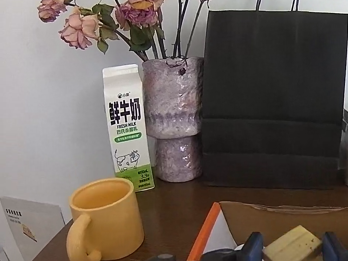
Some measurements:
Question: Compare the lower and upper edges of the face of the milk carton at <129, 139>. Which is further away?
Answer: The lower edge.

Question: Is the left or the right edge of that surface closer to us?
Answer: The left edge.

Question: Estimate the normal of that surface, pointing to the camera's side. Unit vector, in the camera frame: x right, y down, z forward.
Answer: [0.29, 0.16, -0.94]

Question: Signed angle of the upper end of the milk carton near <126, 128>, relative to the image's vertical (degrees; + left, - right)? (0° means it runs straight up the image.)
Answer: 7

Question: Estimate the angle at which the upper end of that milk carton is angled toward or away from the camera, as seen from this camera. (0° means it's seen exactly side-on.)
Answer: 9 degrees toward the camera.

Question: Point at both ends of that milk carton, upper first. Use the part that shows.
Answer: <121, 65> and <138, 191>

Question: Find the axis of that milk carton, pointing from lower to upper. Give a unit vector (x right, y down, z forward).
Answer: [-0.12, -0.98, -0.18]

